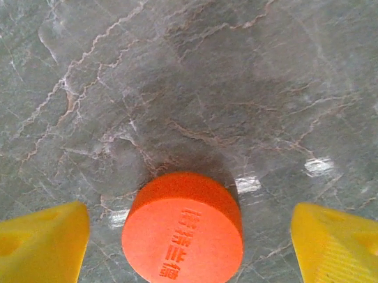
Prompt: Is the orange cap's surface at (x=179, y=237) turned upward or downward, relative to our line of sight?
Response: downward

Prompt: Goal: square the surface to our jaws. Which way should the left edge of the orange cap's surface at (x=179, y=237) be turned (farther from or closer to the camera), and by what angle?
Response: turn it 7° closer to the camera

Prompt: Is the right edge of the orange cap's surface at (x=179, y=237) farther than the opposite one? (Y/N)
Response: N

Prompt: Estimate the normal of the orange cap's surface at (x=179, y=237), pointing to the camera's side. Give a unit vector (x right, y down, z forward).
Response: [-0.12, 0.40, -0.91]

